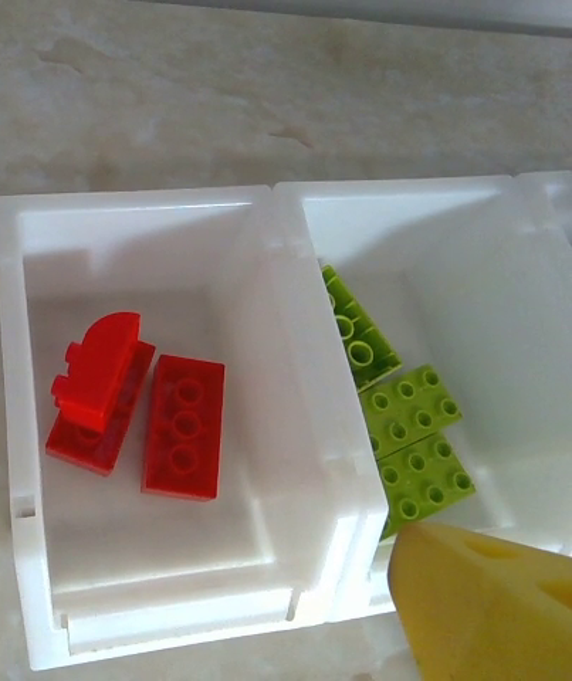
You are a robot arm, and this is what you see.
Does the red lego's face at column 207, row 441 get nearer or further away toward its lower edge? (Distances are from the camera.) nearer
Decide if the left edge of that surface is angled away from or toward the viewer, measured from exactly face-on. toward
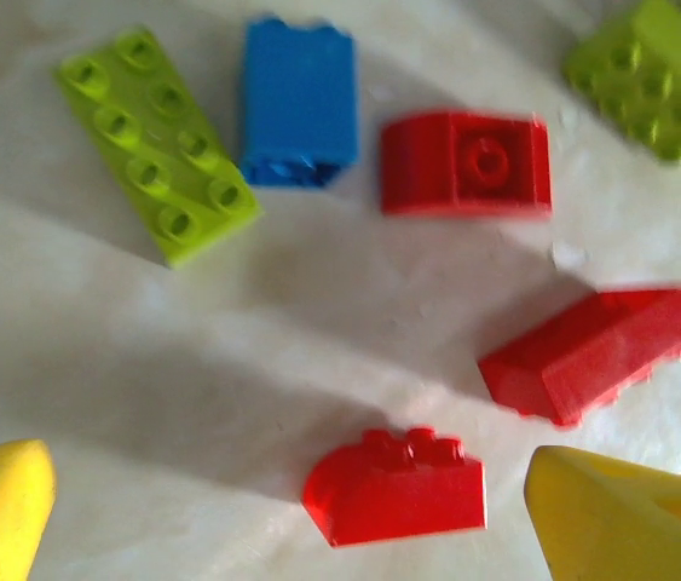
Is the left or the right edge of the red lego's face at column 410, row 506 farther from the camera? right
